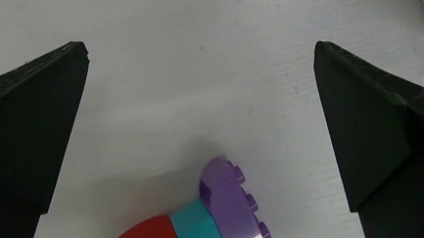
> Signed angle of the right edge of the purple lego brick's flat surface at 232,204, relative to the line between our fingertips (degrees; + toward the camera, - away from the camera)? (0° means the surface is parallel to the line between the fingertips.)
-10
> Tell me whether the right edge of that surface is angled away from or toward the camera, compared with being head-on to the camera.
away from the camera
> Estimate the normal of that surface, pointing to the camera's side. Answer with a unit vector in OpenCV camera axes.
(0.17, -0.02, -0.98)
